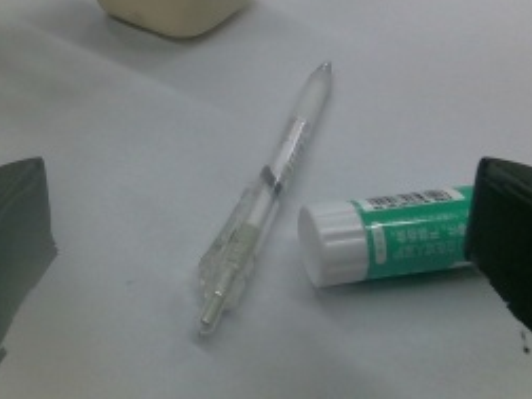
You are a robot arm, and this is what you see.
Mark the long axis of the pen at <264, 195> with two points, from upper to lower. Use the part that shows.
<331, 63> and <196, 330>
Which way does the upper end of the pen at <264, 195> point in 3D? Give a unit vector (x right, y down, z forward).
[0.37, -0.73, 0.58]
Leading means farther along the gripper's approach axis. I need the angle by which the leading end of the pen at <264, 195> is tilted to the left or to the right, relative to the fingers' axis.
Right by 29 degrees.
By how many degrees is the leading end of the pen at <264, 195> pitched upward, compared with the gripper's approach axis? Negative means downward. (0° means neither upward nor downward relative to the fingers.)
29
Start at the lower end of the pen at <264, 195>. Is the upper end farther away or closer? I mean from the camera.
Farther away.
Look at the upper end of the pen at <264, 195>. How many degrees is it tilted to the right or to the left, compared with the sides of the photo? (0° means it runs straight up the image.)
Right by 27 degrees.
